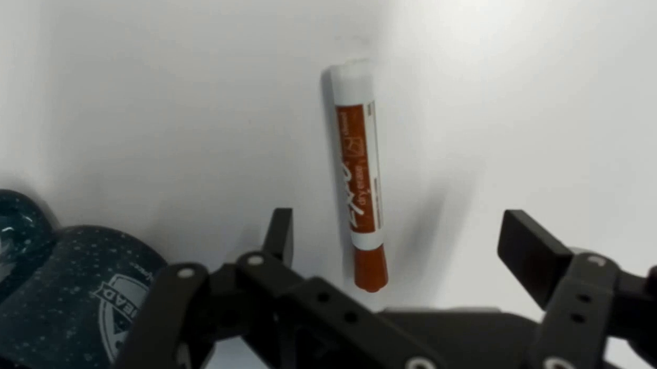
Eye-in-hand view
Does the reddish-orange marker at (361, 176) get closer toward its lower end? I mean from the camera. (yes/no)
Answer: no
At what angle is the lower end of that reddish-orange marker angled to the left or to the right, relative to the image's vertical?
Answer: 6 deg to the right
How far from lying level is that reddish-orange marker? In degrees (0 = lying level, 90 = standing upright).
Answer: 2 deg
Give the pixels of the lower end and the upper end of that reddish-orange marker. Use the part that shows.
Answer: (373, 291) and (350, 61)
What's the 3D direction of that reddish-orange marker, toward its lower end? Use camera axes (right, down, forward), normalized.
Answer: (0.12, 0.93, 0.35)
